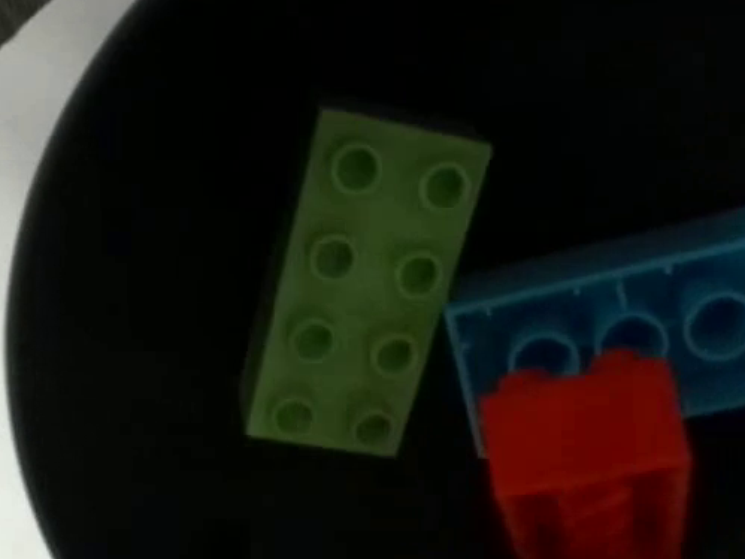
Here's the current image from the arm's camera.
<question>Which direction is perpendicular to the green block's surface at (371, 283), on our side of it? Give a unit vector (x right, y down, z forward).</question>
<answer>(0.04, 0.29, -0.96)</answer>
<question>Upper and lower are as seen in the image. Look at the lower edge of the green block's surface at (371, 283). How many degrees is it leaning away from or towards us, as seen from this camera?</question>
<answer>away from us by 17°</answer>
